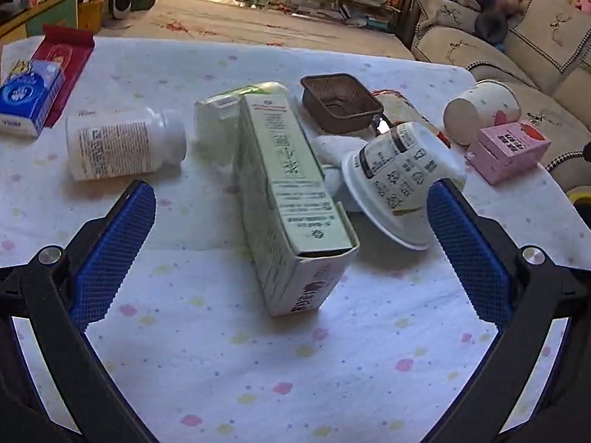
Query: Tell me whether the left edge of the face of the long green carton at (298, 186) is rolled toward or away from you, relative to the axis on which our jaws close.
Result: toward
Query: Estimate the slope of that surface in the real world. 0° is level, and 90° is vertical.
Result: 2 degrees
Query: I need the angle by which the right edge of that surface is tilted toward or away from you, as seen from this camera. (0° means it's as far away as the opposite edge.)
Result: 15 degrees away
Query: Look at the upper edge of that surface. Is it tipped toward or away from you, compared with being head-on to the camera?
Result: away
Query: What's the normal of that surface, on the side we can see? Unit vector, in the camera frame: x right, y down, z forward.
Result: [0.19, -0.57, -0.80]
